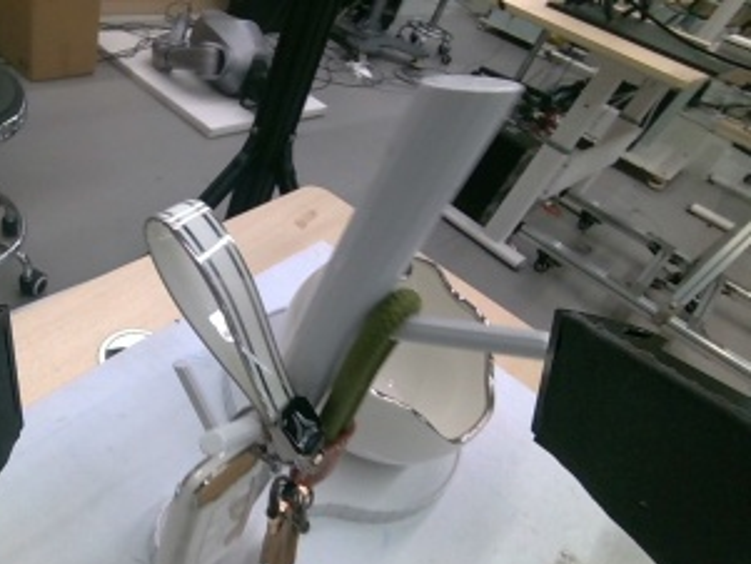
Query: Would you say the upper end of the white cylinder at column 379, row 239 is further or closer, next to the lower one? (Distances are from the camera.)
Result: Closer
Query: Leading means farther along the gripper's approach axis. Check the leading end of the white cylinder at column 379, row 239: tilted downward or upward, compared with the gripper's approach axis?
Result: Downward
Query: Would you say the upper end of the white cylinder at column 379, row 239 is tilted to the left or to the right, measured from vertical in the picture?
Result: To the right
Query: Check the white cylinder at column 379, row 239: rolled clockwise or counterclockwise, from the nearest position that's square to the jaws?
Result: Clockwise
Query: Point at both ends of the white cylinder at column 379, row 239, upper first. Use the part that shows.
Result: column 483, row 67 and column 289, row 387
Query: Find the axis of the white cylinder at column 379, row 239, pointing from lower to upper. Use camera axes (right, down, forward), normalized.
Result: (0.44, -0.71, -0.55)
